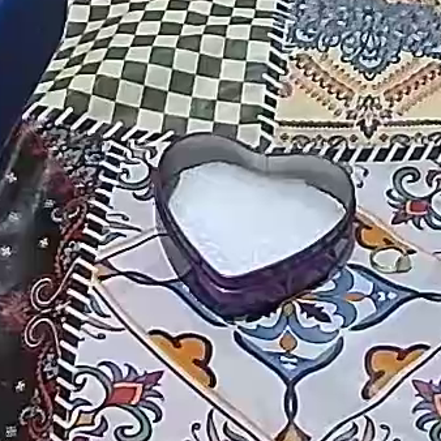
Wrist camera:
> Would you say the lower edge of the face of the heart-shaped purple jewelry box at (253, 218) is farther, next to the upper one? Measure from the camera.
no
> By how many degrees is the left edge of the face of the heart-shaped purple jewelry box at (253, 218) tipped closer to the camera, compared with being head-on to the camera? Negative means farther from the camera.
6
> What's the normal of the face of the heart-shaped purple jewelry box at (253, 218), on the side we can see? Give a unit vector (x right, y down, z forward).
[0.06, -0.68, -0.73]
